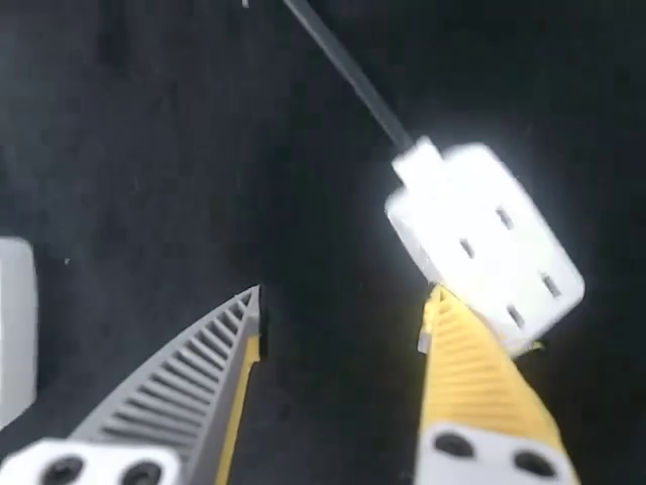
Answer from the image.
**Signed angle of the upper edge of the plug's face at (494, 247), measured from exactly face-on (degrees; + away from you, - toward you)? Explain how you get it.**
Normal (right, down, forward): x=0.04, y=0.06, z=-1.00
Result: -4

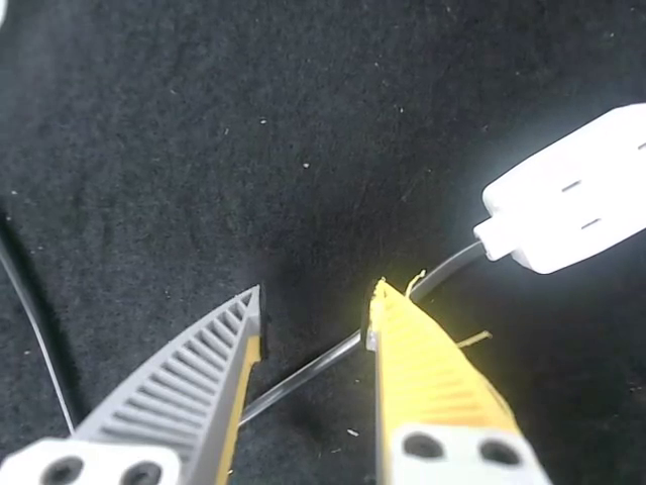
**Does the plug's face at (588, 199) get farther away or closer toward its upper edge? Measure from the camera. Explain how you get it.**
Normal (right, down, forward): x=0.01, y=0.22, z=-0.98
Result: Closer

